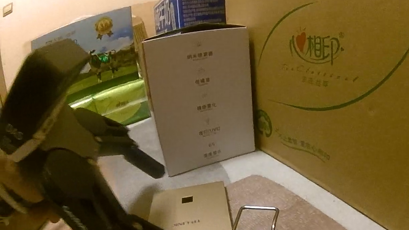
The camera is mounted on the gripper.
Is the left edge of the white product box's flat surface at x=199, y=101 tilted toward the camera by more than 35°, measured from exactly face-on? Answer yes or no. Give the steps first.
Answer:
Normal (right, down, forward): (0.27, 0.24, -0.93)
Result: no
